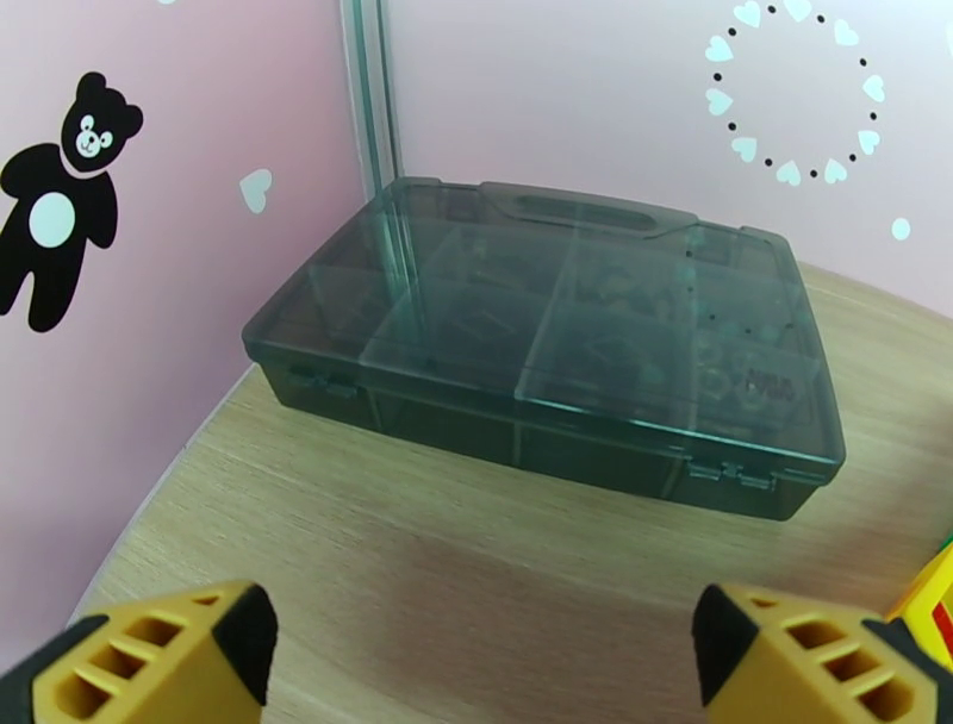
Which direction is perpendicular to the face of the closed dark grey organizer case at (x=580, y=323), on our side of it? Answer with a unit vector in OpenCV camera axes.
(-0.06, -0.72, -0.69)
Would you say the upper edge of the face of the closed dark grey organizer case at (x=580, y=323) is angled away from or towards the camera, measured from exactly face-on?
Away.
